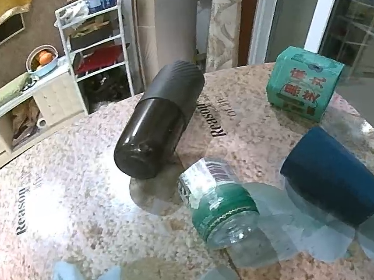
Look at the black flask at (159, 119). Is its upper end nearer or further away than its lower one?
Further away

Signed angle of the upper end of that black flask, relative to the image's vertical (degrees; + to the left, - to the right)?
-25

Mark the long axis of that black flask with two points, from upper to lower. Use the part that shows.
(190, 61) and (134, 179)

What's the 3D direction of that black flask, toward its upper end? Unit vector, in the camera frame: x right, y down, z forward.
x=0.27, y=-0.79, z=0.55

